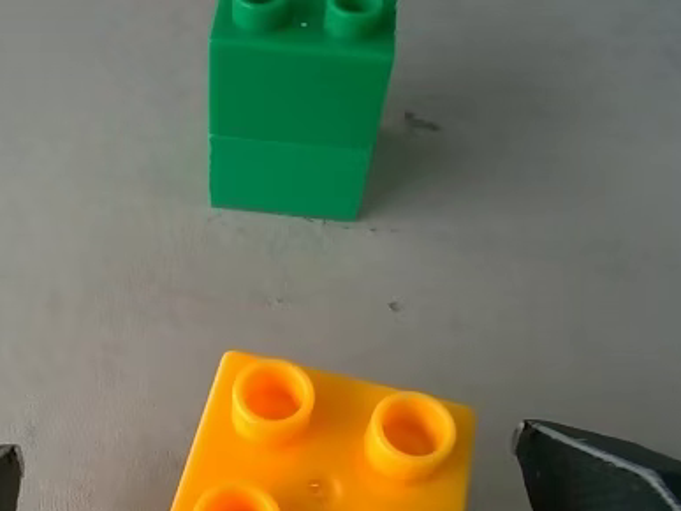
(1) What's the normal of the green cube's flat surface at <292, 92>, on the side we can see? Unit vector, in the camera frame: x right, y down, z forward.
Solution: (-0.04, 0.70, -0.71)
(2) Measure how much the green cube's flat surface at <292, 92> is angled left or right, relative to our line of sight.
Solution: 5 degrees left
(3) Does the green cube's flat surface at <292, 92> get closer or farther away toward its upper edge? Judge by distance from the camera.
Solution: closer
